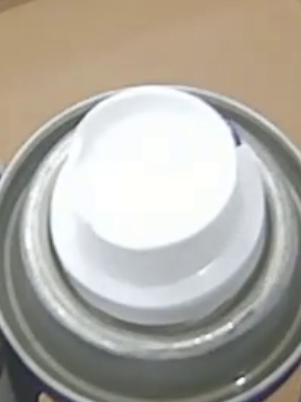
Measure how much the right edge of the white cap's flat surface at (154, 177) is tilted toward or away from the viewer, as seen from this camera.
4° toward the viewer.
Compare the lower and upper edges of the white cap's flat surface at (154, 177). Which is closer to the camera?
The lower edge.
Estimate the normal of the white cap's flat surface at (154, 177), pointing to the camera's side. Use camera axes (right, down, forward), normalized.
(-0.07, -0.33, -0.94)
